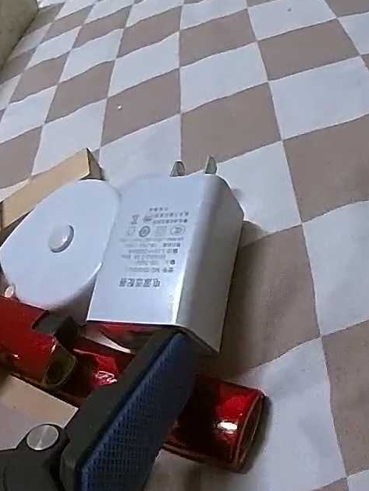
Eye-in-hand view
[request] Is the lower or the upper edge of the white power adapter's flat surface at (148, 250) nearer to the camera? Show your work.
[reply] Normal (right, down, forward): (-0.43, -0.55, -0.72)
Result: Lower.
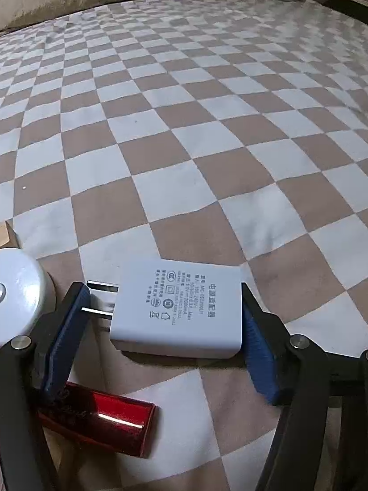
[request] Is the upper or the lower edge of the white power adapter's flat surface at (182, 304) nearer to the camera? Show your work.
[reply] Normal (right, down, forward): (0.12, -0.56, -0.82)
Result: Lower.
